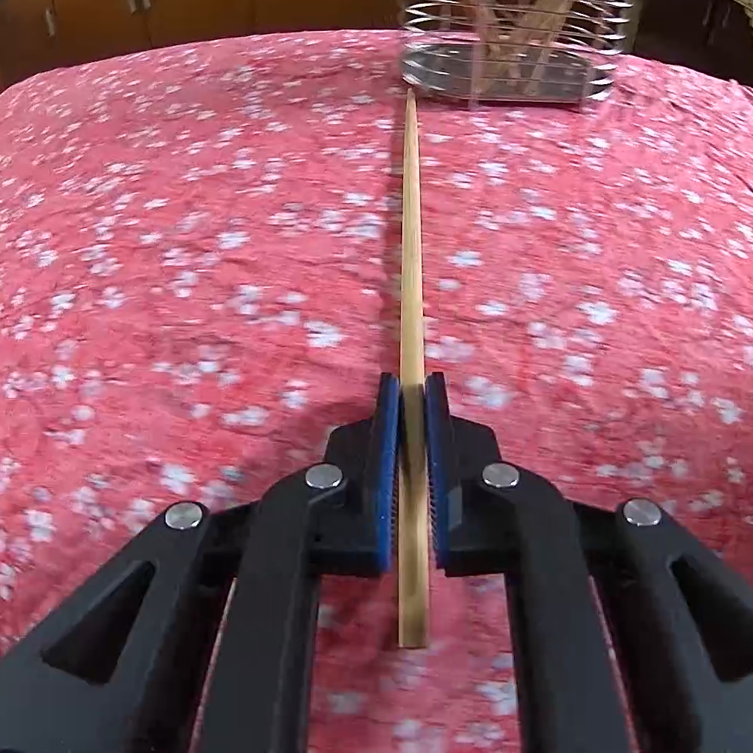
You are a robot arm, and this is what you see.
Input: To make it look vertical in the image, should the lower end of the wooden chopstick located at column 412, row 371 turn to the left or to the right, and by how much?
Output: 0 degrees
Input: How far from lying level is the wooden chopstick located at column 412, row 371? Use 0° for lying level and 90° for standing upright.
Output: 1 degree
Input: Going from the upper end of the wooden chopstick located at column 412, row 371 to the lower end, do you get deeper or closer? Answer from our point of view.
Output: closer
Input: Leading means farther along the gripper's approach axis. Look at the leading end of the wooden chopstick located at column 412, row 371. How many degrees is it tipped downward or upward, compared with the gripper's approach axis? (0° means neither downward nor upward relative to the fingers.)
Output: 31 degrees upward
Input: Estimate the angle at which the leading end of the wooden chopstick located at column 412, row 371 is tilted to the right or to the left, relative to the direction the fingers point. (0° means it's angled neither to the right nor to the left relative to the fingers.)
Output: 0 degrees
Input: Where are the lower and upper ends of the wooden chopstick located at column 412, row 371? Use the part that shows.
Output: column 414, row 647 and column 410, row 91
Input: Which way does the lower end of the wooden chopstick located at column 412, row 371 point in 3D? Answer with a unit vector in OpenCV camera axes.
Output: x=-0.04, y=0.86, z=-0.51
